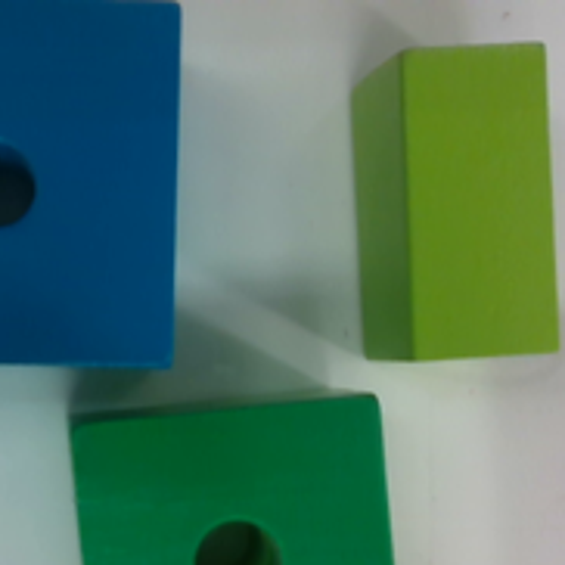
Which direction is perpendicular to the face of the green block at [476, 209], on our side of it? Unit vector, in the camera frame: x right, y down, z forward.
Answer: x=0.22, y=-0.05, z=-0.97
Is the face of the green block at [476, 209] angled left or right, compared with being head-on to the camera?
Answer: right
